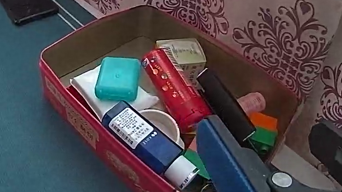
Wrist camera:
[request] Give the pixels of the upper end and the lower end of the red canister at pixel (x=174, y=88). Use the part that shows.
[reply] (x=148, y=52) and (x=199, y=124)
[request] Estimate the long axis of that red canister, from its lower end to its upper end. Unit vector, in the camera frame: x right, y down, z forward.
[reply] (-0.52, -0.74, 0.42)
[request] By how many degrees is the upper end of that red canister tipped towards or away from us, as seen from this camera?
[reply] Away from us by 27°.
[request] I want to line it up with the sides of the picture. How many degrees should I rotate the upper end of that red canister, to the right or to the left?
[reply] Turn it to the right by 35°.
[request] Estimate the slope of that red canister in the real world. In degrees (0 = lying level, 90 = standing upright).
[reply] 6°.
